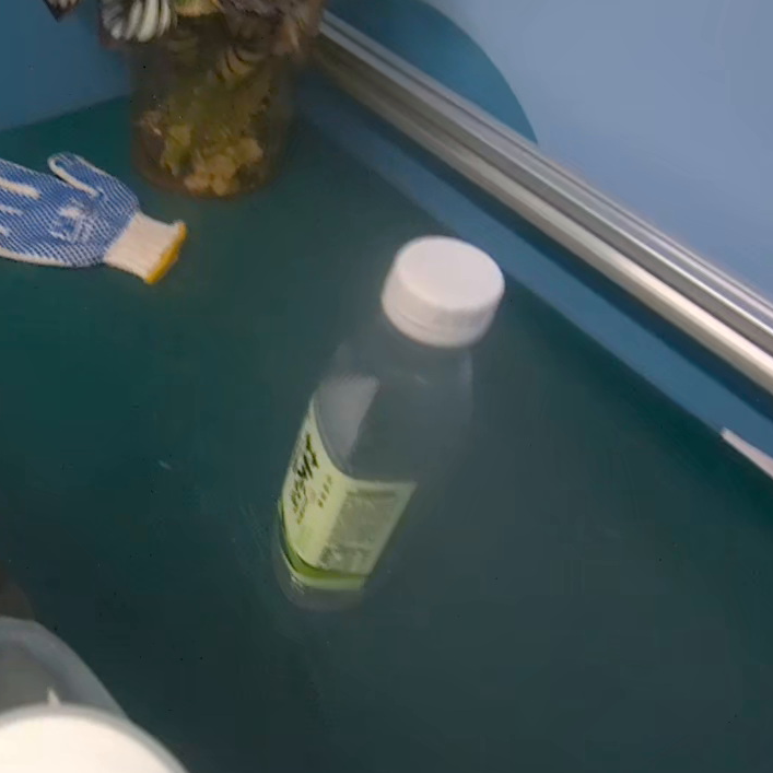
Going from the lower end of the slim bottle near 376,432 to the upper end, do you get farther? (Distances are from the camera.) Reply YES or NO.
NO
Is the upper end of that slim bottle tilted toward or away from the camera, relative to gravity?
Away from the camera.
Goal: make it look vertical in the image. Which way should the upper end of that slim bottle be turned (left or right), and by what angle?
Turn it 25 degrees left.
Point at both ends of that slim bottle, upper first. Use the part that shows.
466,243 and 296,601
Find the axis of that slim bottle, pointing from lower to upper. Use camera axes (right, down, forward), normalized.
x=0.35, y=-0.78, z=-0.52
